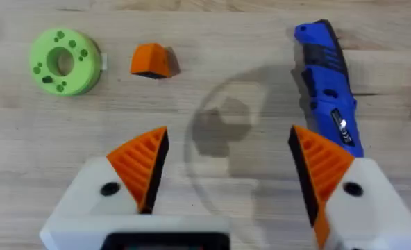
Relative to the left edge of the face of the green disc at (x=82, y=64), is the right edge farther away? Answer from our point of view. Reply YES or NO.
NO

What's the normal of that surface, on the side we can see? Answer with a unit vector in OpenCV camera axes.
x=-0.13, y=0.11, z=-0.99

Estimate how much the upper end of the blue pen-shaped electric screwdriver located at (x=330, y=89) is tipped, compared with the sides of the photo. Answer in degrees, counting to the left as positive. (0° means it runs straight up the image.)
13

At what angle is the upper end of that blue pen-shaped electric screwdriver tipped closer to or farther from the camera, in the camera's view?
1° farther

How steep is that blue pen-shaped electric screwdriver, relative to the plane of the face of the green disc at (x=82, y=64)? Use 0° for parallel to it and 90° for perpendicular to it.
4°

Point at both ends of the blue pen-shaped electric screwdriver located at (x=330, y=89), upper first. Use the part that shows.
(x=313, y=19) and (x=346, y=159)

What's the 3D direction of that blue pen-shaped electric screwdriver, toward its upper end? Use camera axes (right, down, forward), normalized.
x=-0.23, y=-0.97, z=0.00

